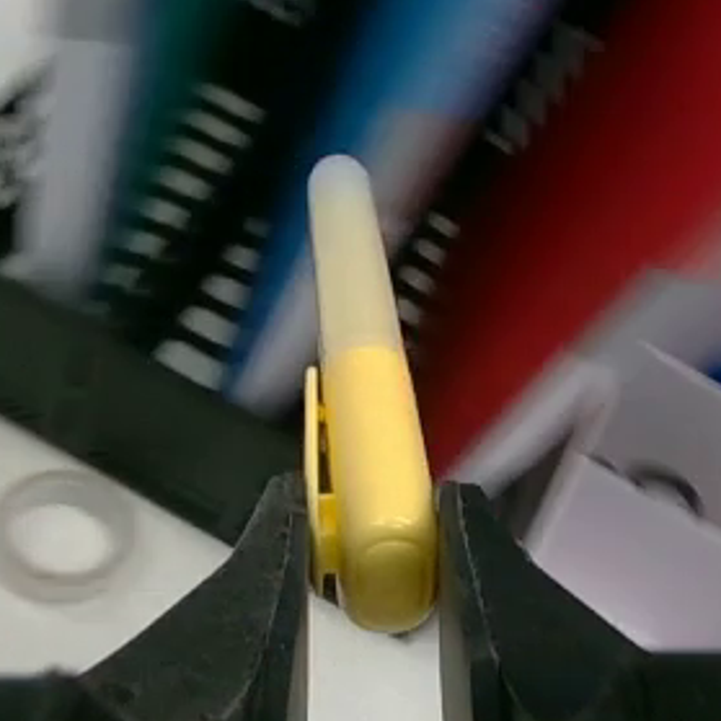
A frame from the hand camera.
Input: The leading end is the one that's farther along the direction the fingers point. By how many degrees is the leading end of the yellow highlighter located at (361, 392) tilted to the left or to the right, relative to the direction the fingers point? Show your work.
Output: Ends: upper (336, 156); lower (386, 633)
Axis, lower to upper (right, down, forward): x=-0.07, y=-0.61, z=0.79
Fingers: x=0.01, y=-0.75, z=0.66
Result: left by 5°
